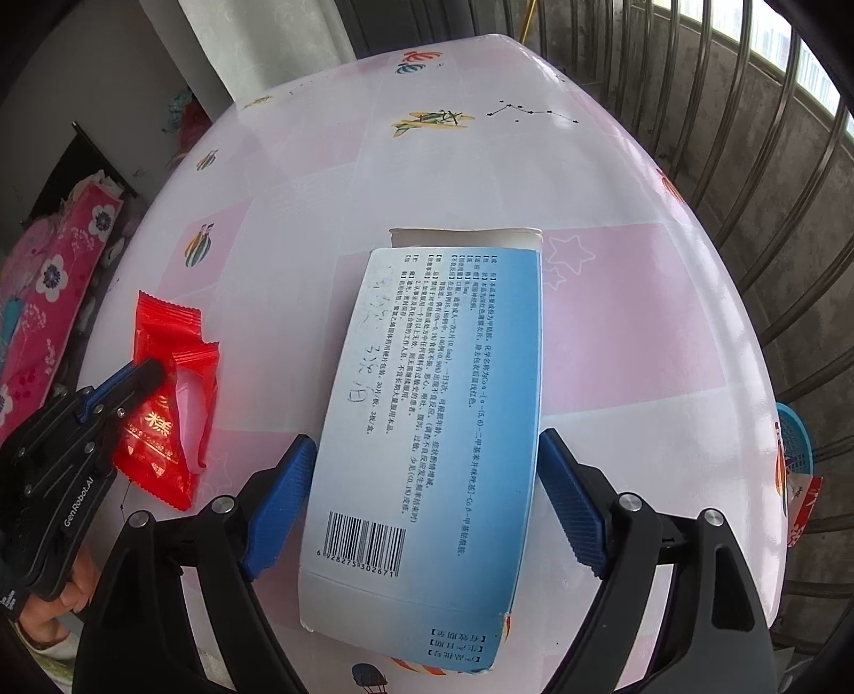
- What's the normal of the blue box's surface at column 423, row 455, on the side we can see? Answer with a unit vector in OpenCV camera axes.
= x=-0.20, y=-0.45, z=-0.87
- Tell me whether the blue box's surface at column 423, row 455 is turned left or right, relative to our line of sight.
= Left
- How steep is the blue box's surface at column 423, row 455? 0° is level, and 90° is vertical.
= 2 degrees
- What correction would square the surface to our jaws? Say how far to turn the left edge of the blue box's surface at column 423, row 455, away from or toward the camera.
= Turn it toward the camera by 12 degrees
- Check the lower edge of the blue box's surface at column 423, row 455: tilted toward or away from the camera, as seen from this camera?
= Toward
